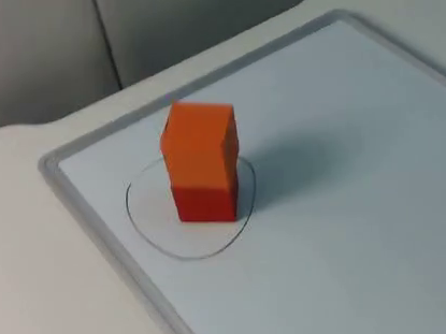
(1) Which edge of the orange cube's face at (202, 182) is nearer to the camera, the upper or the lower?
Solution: The upper edge.
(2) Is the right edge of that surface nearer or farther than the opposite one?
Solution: Nearer.
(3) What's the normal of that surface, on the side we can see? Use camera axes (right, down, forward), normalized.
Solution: [-0.11, 0.75, -0.65]
